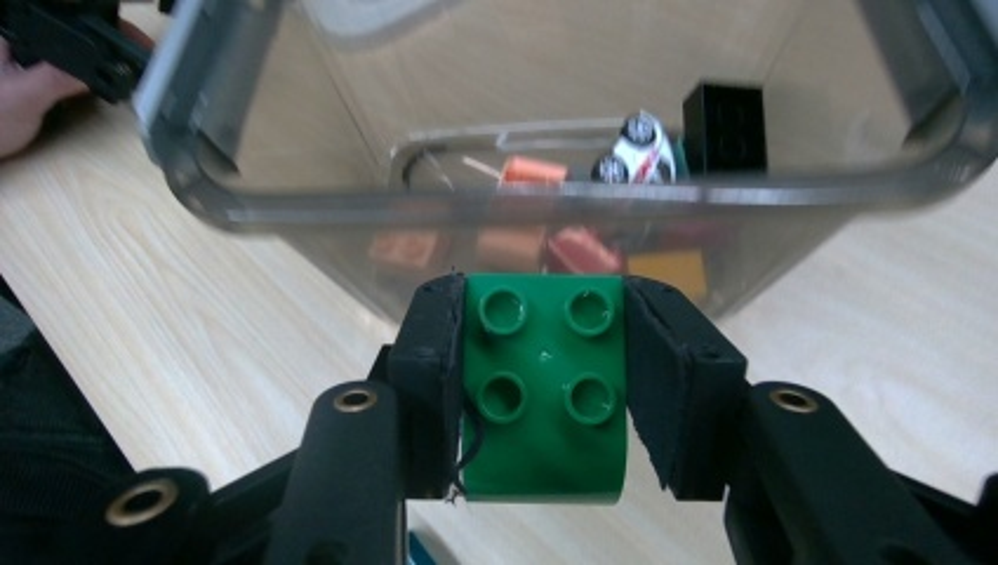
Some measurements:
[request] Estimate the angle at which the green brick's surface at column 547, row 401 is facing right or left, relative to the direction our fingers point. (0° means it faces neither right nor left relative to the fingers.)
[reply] Left by 1 degree.
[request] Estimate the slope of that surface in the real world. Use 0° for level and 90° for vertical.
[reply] 15 degrees.
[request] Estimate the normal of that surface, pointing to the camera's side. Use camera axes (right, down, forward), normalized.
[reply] x=-0.01, y=-0.21, z=-0.98
